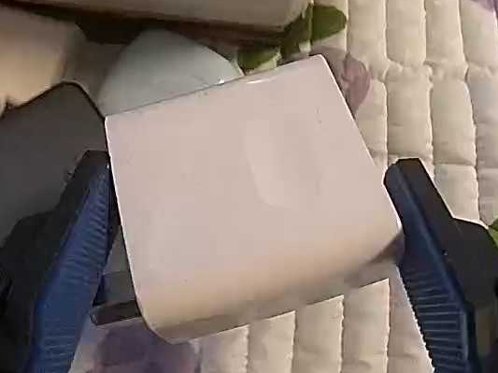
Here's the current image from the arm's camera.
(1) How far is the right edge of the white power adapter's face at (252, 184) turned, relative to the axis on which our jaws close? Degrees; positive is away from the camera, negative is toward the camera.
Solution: -4
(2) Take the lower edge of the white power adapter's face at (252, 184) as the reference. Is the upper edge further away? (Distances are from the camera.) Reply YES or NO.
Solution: YES
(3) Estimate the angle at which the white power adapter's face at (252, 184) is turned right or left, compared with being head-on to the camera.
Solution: 5° left
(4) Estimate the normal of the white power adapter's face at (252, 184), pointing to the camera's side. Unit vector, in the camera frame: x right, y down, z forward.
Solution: (-0.08, -0.45, -0.89)
